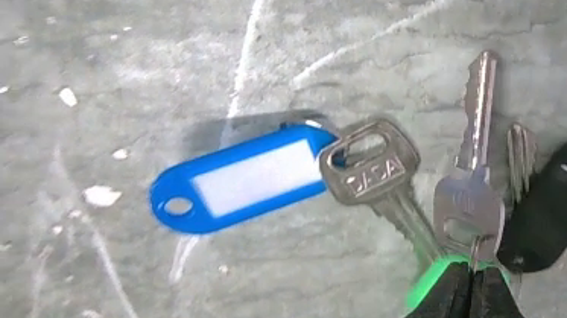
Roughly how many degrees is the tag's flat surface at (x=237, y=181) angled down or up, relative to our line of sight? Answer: Down by 30 degrees
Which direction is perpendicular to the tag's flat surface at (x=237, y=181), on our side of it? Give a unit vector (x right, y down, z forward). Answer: [0.03, 0.47, -0.88]
